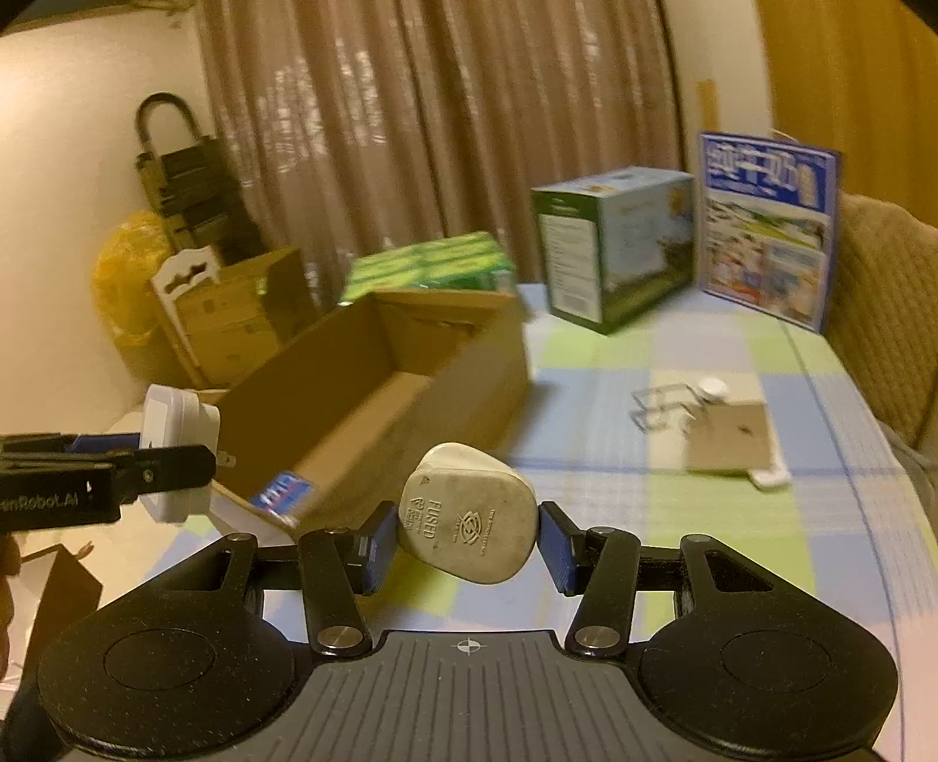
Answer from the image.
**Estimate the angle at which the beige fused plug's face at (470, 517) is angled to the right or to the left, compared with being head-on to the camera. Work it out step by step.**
Normal (right, down, forward): (-0.10, -0.06, -0.99)
Result: To the left by 6 degrees.

